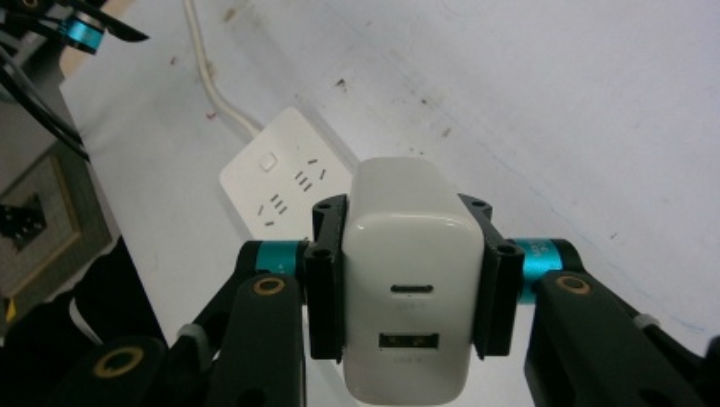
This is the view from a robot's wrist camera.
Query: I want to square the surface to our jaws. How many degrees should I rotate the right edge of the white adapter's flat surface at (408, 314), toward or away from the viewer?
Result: turn it 1 deg away from the viewer
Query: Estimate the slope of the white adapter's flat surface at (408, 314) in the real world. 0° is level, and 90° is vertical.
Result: 36 deg
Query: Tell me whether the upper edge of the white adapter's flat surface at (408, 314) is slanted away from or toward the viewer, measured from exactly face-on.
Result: toward
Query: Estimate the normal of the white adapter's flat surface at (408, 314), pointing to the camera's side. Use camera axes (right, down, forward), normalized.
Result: x=-0.01, y=0.30, z=-0.95
